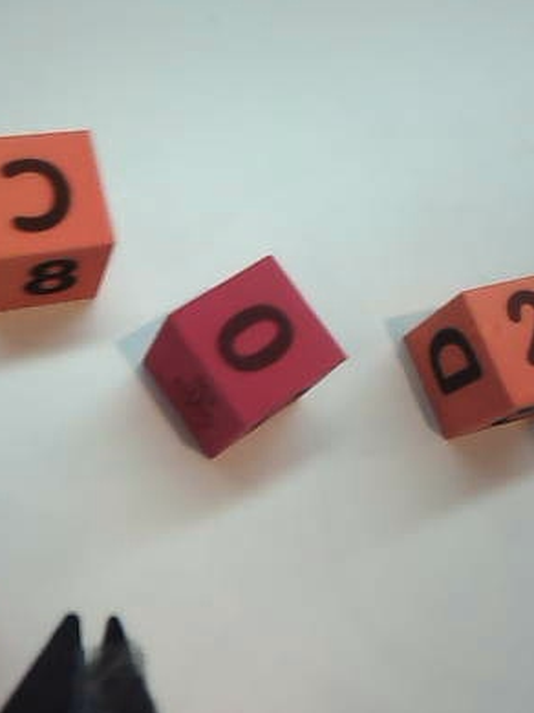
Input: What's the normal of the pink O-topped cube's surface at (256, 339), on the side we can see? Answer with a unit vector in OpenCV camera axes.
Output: x=0.32, y=-0.34, z=-0.88
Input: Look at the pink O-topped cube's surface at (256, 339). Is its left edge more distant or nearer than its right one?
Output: nearer
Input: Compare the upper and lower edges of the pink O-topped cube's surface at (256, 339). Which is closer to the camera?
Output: the lower edge
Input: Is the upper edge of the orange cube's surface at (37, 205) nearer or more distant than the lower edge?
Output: more distant
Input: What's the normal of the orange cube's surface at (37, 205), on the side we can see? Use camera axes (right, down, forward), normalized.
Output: x=0.32, y=-0.33, z=-0.89
